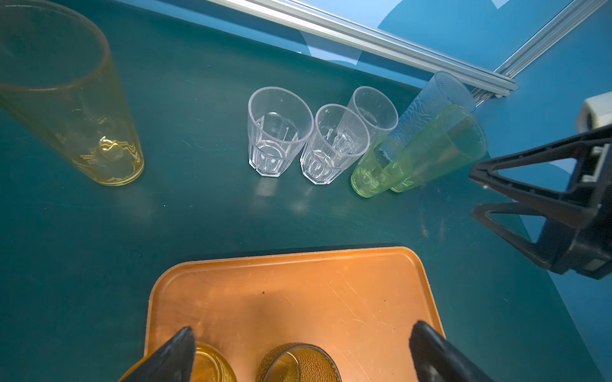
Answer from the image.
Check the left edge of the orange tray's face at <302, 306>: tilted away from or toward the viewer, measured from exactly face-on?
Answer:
toward
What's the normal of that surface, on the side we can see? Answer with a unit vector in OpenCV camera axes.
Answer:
(0.35, -0.45, -0.82)
